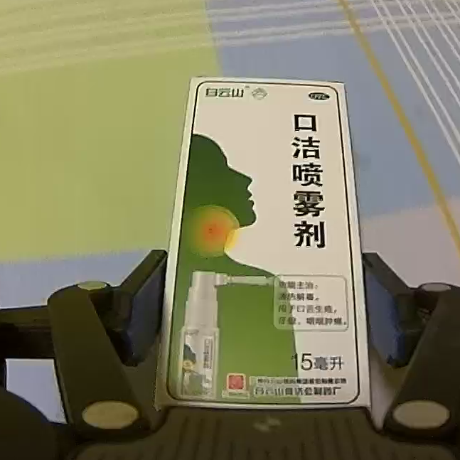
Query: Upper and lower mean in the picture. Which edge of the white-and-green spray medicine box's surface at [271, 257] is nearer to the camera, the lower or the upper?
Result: the lower edge
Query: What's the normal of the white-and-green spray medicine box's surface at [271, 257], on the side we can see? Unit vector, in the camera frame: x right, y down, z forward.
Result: x=-0.04, y=-0.47, z=-0.88
